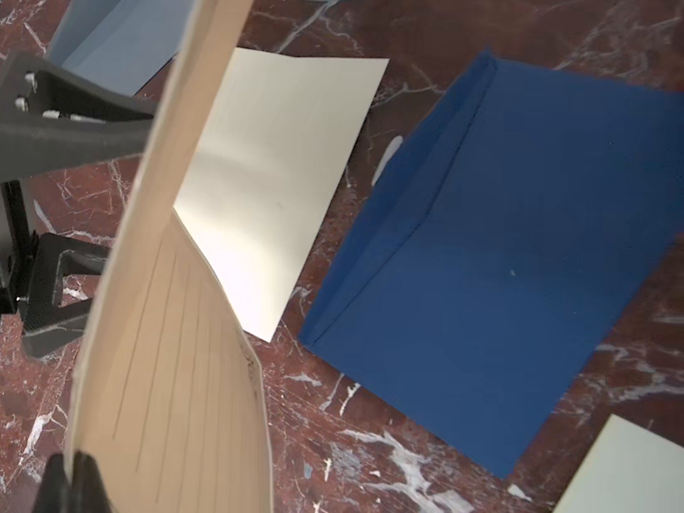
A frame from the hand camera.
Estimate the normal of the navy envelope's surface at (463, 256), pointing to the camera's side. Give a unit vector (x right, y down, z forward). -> (-0.02, -0.26, -0.96)
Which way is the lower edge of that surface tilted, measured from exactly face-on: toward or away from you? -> toward me
